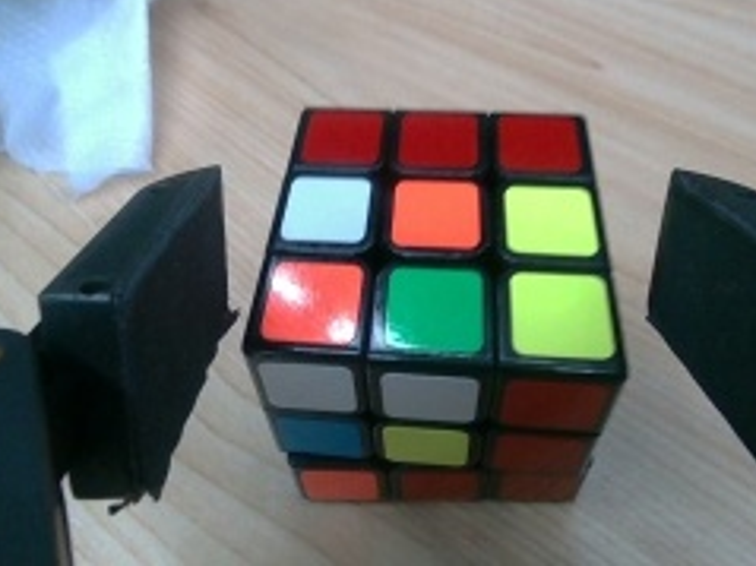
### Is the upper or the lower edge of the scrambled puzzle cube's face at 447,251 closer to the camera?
Lower

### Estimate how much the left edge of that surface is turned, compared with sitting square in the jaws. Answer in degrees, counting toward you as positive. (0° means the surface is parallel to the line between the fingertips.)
-4

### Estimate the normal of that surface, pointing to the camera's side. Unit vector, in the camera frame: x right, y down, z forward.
x=-0.05, y=-0.54, z=-0.84

